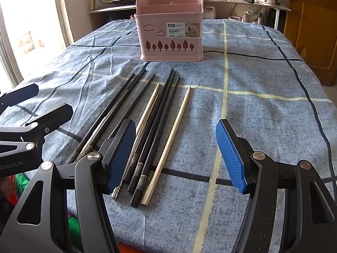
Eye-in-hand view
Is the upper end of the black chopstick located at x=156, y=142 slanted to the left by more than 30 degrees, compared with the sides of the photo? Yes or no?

no

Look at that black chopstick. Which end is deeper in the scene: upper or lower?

upper

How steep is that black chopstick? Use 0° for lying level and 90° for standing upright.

0 degrees

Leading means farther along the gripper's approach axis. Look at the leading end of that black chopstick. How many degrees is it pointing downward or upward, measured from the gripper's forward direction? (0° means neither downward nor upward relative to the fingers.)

up by 20 degrees

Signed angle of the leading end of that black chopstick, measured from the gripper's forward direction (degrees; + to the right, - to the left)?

12

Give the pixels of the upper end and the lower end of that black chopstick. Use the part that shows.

x=178, y=75 and x=133, y=207

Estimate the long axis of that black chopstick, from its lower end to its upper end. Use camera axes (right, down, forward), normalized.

x=0.23, y=-0.76, z=0.61

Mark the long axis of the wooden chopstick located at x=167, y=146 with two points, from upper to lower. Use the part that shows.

x=190, y=86 and x=144, y=204

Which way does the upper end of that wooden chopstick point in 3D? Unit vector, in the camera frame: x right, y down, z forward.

x=0.31, y=-0.75, z=0.58

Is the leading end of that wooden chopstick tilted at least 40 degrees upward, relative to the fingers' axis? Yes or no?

no

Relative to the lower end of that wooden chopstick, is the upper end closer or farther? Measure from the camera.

farther

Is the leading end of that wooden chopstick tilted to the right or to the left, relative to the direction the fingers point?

right

